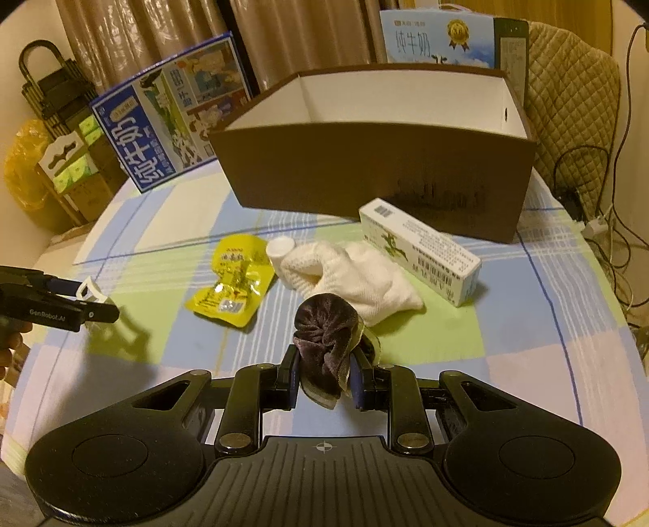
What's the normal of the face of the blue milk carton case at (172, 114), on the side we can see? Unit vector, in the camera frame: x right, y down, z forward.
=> [0.27, 0.71, -0.66]
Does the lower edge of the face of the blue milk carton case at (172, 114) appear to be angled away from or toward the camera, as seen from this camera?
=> away
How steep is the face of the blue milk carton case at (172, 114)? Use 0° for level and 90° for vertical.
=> 88 deg
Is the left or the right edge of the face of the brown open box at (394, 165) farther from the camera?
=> left
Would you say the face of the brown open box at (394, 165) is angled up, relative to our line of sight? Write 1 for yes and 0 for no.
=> 0
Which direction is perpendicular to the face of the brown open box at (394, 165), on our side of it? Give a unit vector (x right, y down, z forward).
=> [-0.38, 0.76, -0.53]
